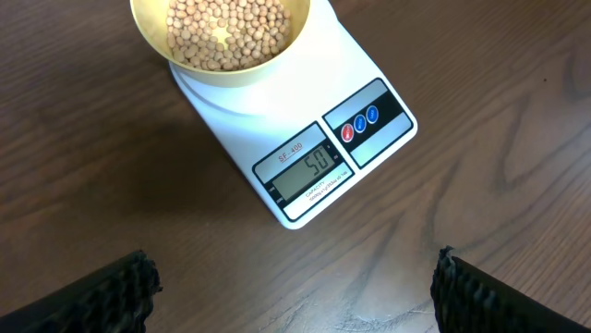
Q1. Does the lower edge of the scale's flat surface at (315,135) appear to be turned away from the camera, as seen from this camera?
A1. nope

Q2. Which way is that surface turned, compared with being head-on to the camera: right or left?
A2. right

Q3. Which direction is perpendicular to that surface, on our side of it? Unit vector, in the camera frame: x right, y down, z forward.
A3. x=0.20, y=-0.11, z=-0.97

